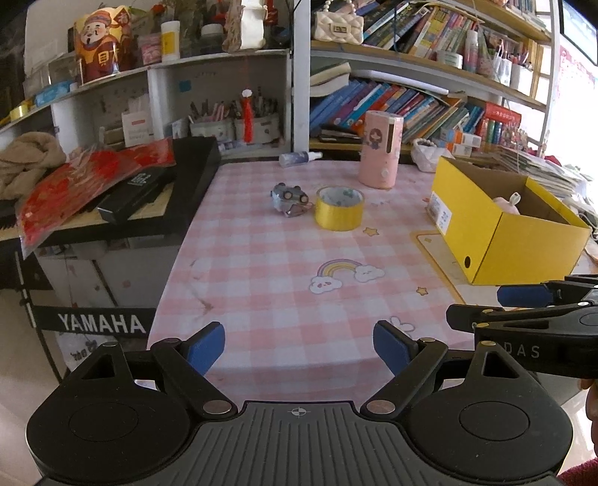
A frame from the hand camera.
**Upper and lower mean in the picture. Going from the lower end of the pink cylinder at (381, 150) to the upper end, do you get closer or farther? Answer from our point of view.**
closer

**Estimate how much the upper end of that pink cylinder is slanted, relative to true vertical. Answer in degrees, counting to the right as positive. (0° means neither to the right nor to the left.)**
0

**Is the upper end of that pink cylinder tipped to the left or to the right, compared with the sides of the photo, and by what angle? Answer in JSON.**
{"direction": "right", "degrees": 7}

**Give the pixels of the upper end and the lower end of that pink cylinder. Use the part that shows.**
(385, 112) and (376, 188)

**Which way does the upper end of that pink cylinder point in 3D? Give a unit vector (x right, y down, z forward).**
[0.02, -0.83, -0.56]

